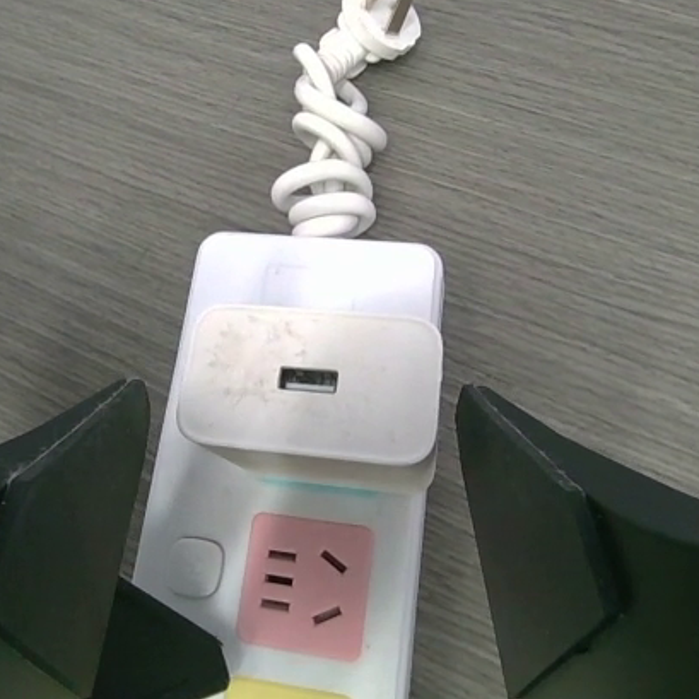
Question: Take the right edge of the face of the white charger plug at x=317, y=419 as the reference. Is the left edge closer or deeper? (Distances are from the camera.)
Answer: deeper

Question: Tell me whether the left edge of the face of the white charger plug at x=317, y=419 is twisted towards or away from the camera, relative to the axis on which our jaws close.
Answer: away from the camera

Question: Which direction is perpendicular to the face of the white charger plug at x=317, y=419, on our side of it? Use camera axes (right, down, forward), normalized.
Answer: (-0.11, -0.24, -0.96)

